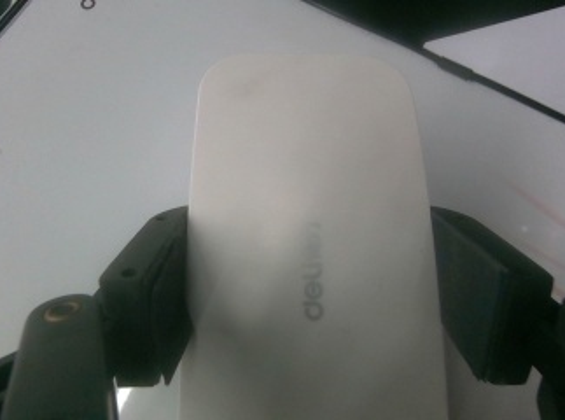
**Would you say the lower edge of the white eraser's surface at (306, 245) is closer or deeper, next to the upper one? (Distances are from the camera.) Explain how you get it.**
Normal (right, down, forward): (0.04, -0.27, -0.96)
Result: Closer.

